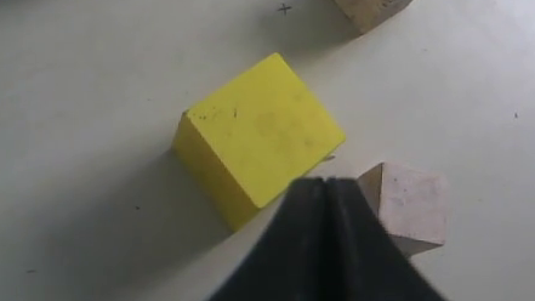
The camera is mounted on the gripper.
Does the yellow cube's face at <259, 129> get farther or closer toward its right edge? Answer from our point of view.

farther

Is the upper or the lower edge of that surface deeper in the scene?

upper

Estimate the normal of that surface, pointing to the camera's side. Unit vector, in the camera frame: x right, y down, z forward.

x=0.24, y=-0.30, z=-0.93

